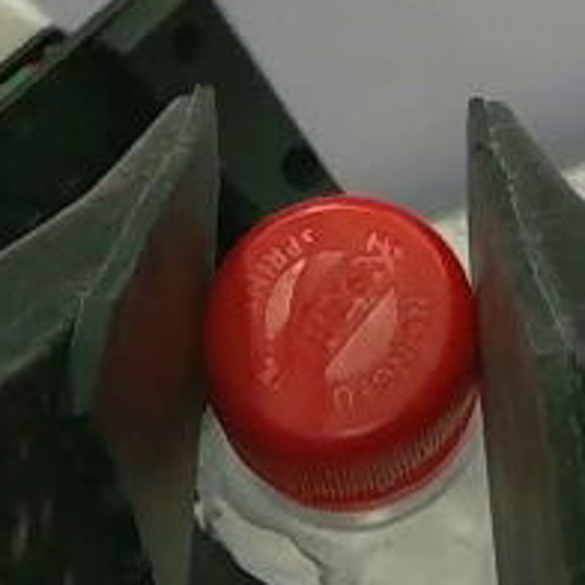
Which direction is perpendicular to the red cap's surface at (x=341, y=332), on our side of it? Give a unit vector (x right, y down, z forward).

x=-0.28, y=-0.33, z=-0.90

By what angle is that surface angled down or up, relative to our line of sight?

18° up

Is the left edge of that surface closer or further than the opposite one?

further

